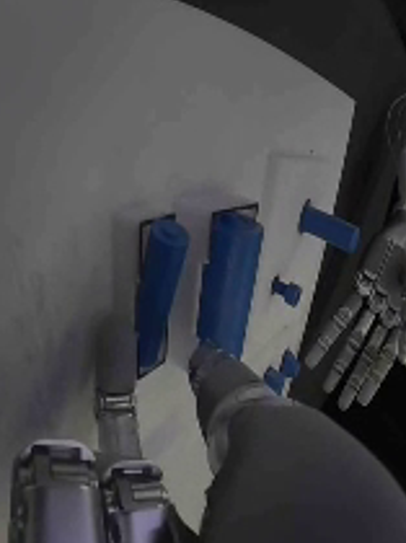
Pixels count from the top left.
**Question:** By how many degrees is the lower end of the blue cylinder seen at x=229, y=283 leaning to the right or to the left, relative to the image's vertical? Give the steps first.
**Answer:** Ends: lower x=217, y=350; upper x=241, y=214
Result: 10 deg left

